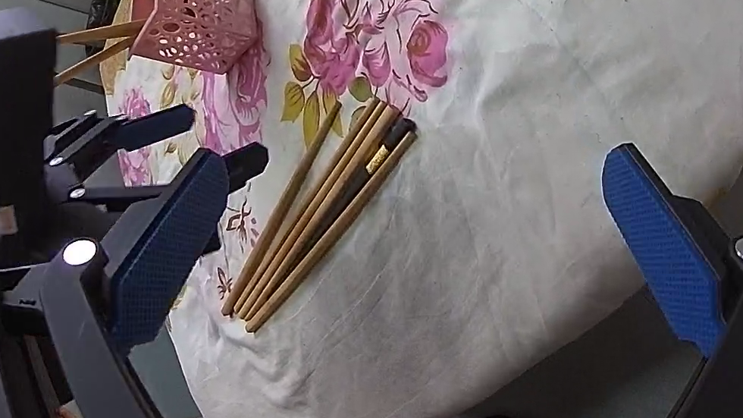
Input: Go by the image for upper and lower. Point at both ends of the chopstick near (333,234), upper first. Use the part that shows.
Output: (415,132) and (249,331)
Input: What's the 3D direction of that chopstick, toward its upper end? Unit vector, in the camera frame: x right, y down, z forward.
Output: (0.53, -0.64, -0.55)
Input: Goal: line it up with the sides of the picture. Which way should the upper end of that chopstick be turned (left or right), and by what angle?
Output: Turn it left by 40°.
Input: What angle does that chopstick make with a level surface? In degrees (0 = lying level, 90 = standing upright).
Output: 0°.
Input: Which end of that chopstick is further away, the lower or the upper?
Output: Lower.
